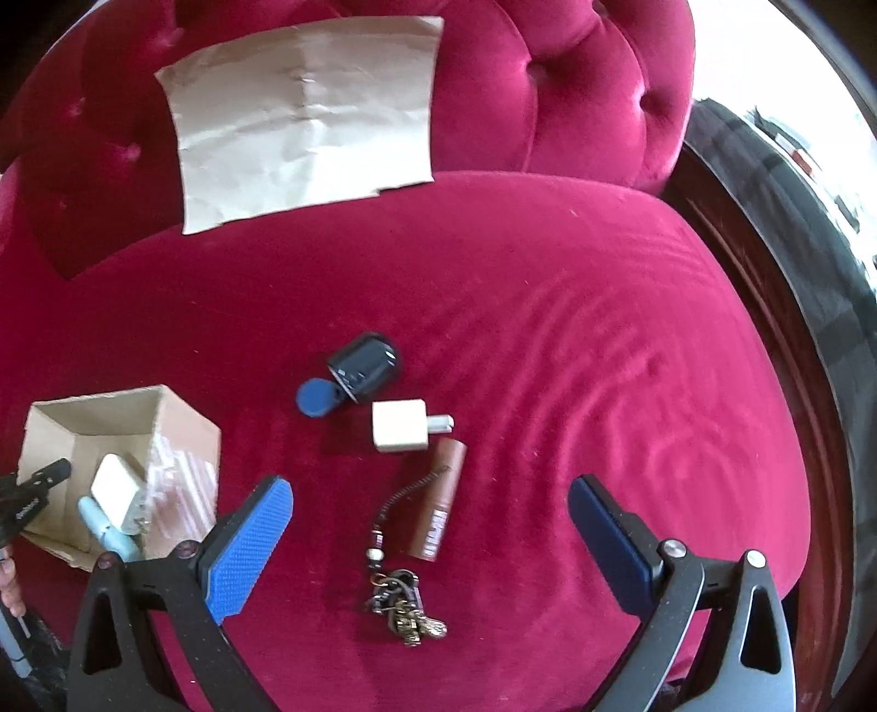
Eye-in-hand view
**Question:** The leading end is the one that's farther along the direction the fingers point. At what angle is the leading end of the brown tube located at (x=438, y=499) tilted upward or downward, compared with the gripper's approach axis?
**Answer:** up by 51°

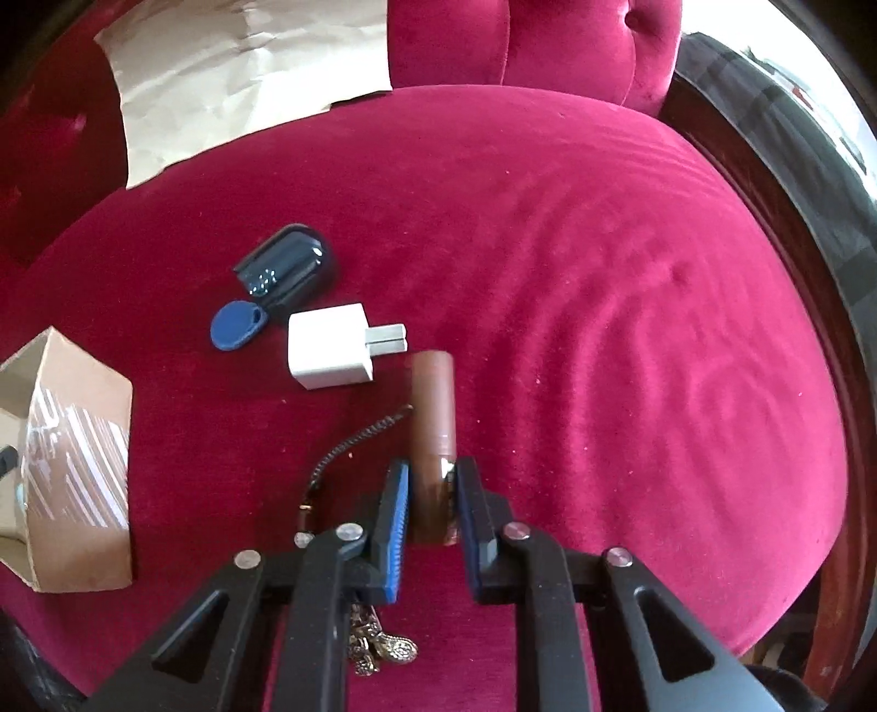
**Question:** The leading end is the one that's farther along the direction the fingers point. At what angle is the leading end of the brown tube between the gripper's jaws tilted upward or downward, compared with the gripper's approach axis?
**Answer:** up by 59°

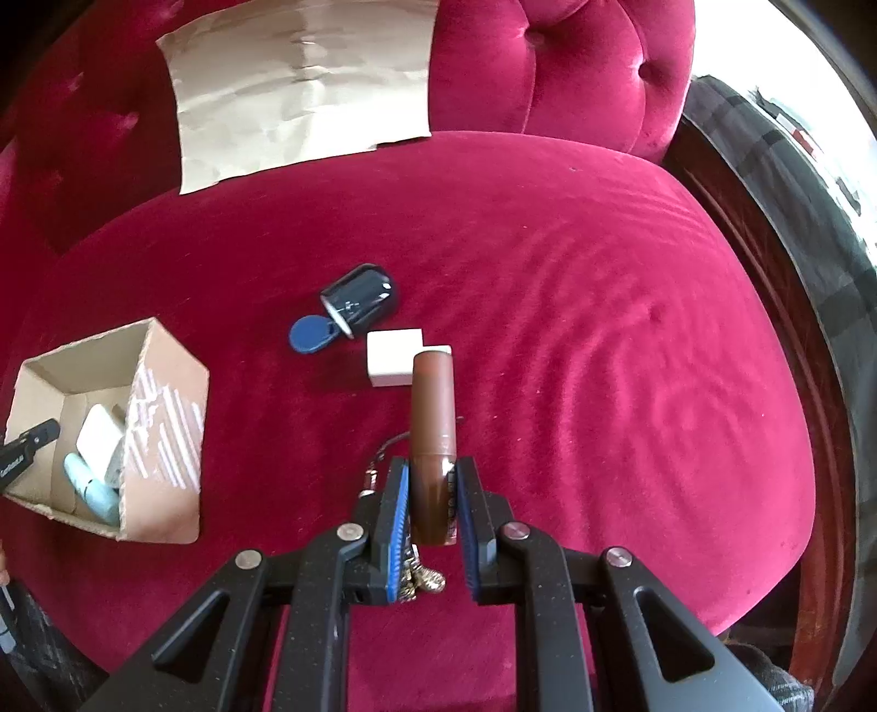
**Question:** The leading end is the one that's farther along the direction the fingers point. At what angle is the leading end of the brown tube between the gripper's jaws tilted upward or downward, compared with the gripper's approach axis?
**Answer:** up by 51°

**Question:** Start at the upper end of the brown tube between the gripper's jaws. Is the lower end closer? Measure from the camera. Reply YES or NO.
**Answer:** YES

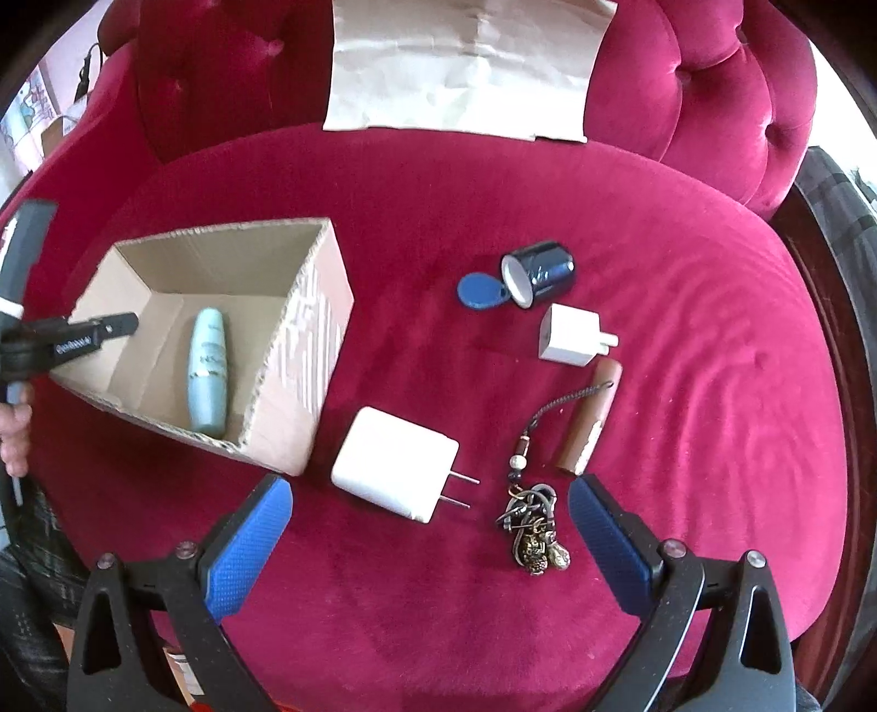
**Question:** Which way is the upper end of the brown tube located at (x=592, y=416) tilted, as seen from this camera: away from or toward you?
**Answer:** away

